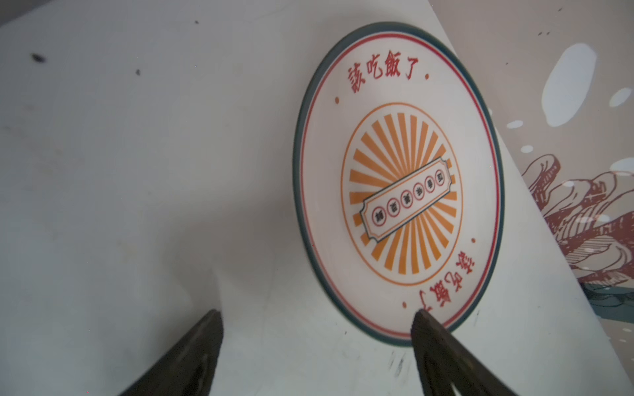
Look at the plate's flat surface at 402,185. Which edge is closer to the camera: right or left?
The left edge.
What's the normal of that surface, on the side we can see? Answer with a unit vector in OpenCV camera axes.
x=0.44, y=-0.02, z=-0.90
